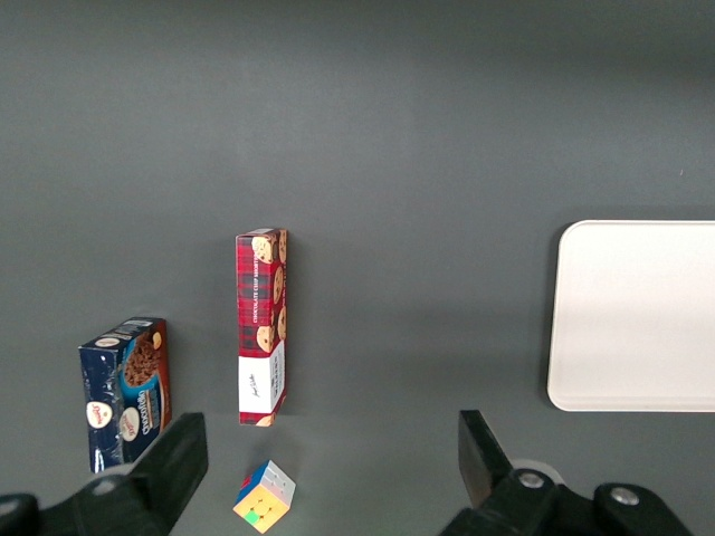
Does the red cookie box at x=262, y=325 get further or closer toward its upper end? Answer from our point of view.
Closer

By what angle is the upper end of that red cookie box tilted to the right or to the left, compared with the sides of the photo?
0 deg

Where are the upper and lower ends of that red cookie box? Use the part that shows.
x=263, y=228 and x=262, y=425

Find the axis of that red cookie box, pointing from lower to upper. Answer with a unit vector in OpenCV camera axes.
x=0.03, y=-0.99, z=-0.11

